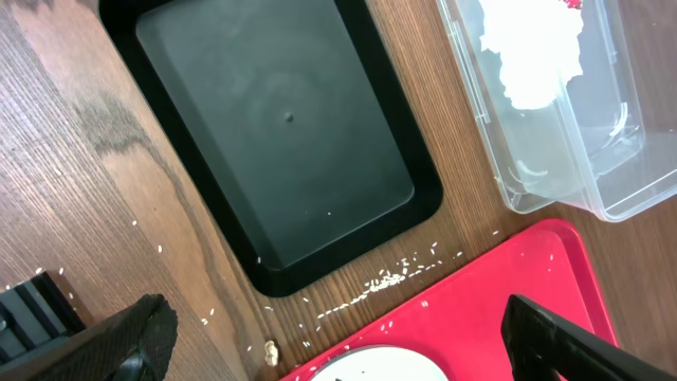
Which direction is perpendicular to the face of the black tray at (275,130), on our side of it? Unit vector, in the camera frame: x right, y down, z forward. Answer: (0.21, 0.11, -0.97)
